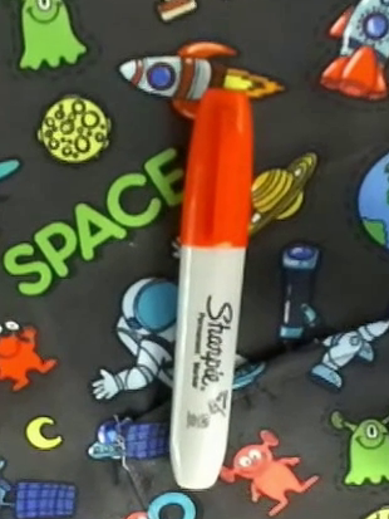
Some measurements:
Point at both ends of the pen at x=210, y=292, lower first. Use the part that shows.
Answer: x=194, y=489 and x=228, y=88
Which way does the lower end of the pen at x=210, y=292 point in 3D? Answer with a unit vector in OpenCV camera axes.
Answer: x=-0.07, y=0.98, z=0.17
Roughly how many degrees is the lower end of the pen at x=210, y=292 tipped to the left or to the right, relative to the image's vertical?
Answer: 5 degrees left.
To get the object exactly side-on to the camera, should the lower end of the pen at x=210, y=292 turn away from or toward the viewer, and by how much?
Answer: Turn it 12 degrees toward the viewer.
